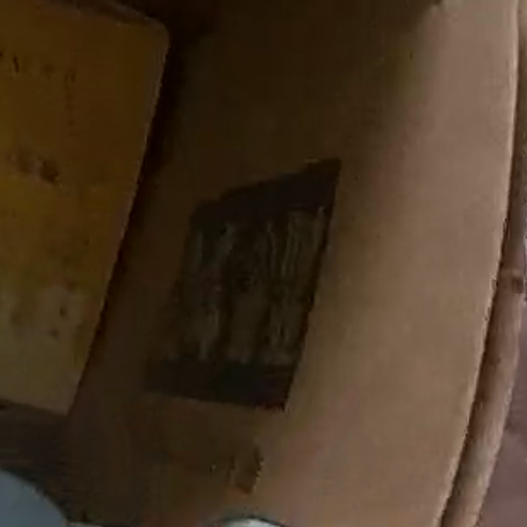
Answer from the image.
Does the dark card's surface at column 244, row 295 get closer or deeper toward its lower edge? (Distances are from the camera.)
closer
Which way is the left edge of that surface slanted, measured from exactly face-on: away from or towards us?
away from us
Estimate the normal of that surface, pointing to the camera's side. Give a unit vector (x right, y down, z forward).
(-0.88, -0.28, -0.39)
